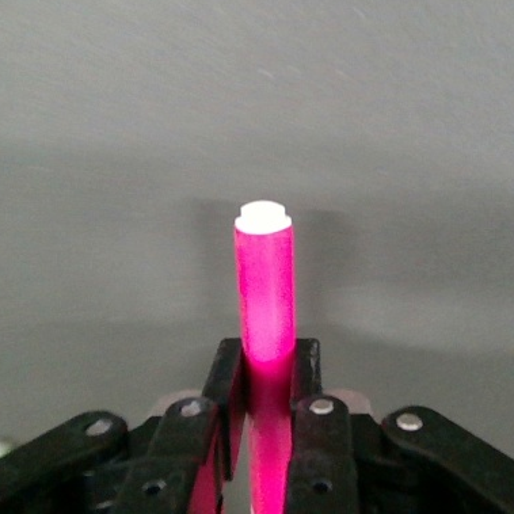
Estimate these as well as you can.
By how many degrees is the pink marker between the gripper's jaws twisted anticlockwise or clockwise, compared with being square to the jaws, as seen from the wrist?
0°
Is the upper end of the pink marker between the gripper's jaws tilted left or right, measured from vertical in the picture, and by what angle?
2° left
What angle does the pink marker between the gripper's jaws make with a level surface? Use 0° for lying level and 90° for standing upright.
3°
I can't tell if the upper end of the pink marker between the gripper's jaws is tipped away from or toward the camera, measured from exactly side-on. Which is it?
Toward
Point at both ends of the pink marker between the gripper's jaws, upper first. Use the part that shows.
(263, 201) and (271, 513)
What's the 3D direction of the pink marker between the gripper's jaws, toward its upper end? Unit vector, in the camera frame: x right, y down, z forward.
[-0.03, -0.96, -0.29]
